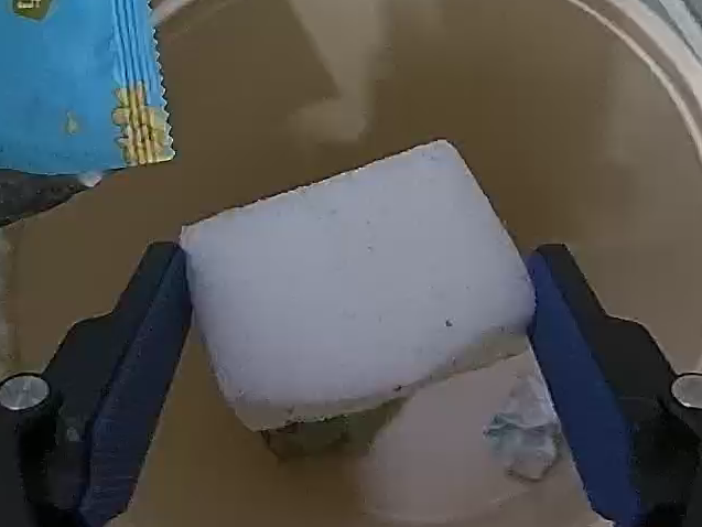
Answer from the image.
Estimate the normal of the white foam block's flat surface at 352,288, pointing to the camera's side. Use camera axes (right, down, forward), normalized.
[-0.08, -0.35, -0.93]
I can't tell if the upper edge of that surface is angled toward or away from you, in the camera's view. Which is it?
away
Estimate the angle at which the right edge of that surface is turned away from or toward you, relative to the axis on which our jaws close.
toward by 5°
